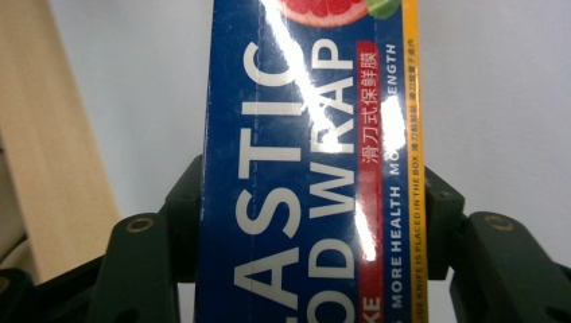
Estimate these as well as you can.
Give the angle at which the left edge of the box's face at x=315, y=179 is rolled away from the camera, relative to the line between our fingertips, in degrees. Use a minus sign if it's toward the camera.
1

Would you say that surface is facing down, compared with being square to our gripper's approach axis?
No.

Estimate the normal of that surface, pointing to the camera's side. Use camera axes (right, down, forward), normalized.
x=0.00, y=-0.13, z=-0.99

